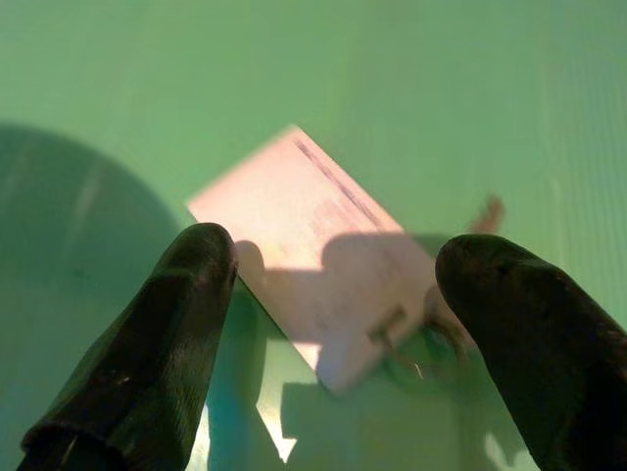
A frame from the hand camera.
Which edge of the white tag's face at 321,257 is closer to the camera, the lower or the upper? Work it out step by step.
Normal (right, down, forward): (-0.08, -0.47, -0.88)
Result: The lower edge
